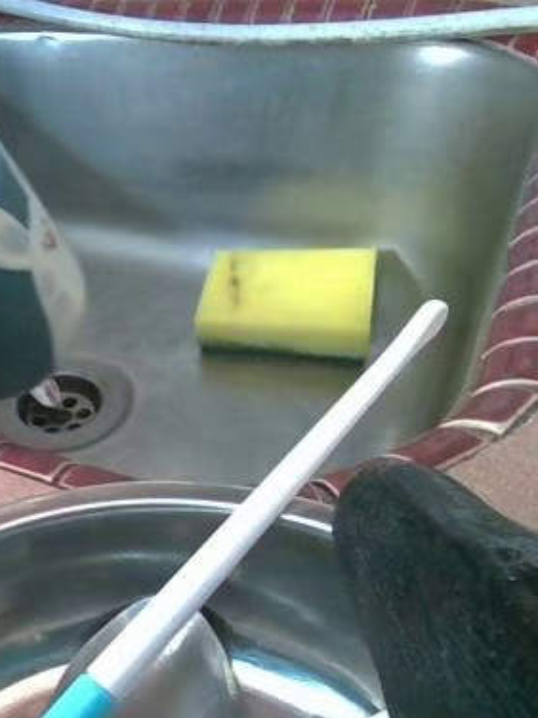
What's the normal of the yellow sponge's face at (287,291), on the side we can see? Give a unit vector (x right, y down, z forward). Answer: [-0.08, -0.62, -0.78]
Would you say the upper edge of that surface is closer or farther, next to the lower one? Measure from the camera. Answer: Farther.
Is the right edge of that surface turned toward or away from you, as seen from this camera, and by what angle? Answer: Toward by 6°.
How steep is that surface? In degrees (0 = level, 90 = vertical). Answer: 15°.
